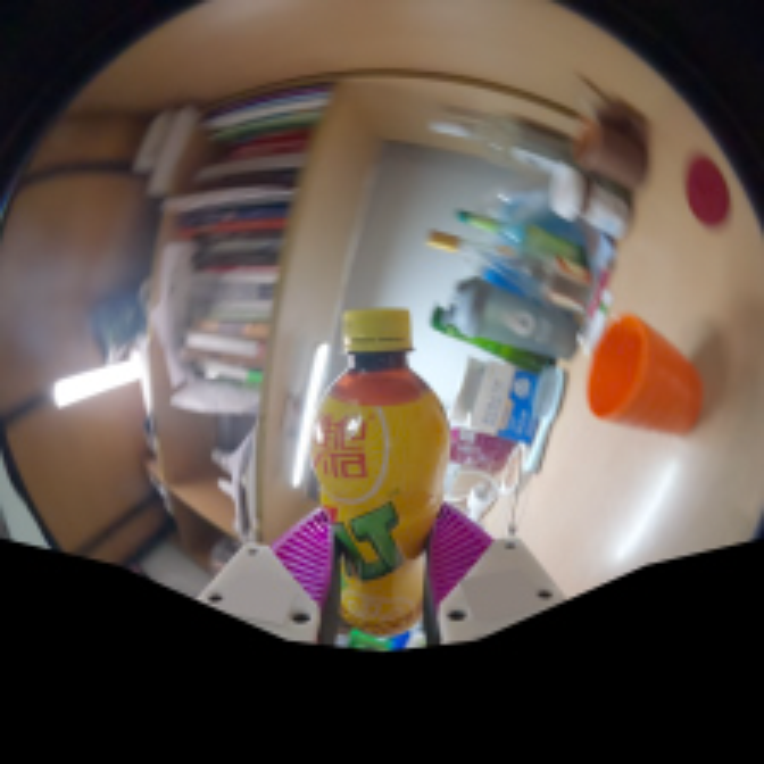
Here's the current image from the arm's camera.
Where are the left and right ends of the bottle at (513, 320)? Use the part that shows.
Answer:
(447, 301) and (576, 341)
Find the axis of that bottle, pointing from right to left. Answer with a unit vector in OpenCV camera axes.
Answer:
x=-0.96, y=-0.25, z=0.14
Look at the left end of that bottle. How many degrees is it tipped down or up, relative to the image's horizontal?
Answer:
up by 17 degrees
